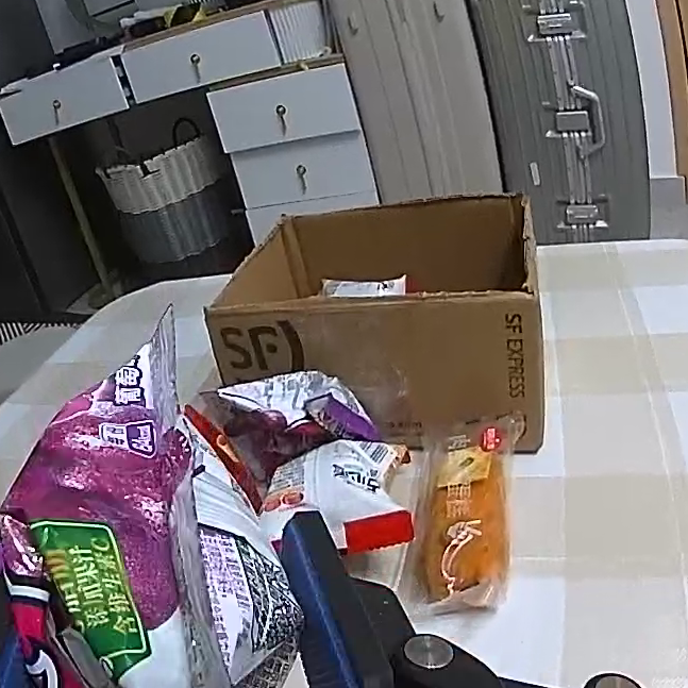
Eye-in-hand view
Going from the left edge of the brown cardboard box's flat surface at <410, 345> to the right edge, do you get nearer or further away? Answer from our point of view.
Nearer.
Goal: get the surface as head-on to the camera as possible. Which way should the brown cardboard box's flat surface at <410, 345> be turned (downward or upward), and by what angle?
Turn it 29° upward.
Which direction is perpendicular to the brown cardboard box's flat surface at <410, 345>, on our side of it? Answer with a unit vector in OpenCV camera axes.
(-0.26, 0.48, -0.84)
